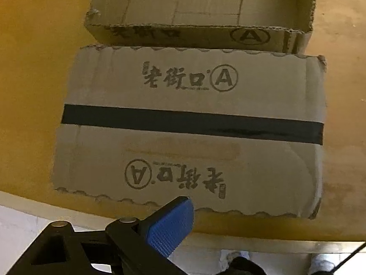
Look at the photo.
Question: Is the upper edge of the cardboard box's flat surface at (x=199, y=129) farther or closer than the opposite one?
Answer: farther

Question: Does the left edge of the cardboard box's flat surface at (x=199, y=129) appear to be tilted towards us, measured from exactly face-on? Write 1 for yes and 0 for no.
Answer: 0

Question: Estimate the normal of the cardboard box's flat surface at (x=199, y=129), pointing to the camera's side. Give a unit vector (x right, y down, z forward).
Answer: x=-0.21, y=-0.18, z=-0.96

